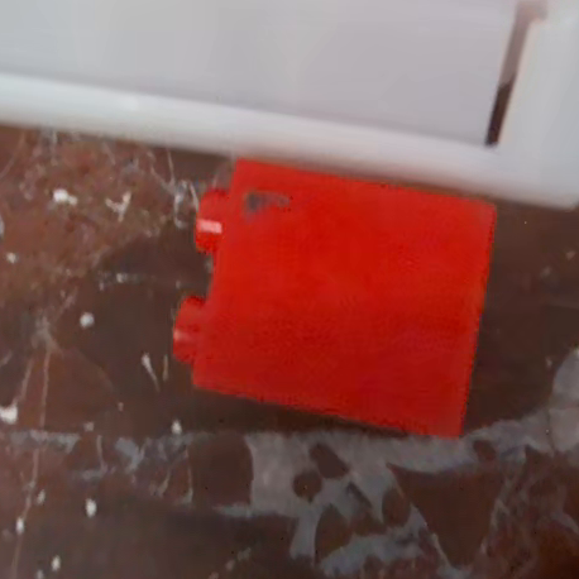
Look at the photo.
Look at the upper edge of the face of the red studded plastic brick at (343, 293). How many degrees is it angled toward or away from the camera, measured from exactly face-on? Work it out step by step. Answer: Normal (right, down, forward): (-0.07, -0.16, -0.98)
Result: 9° away from the camera
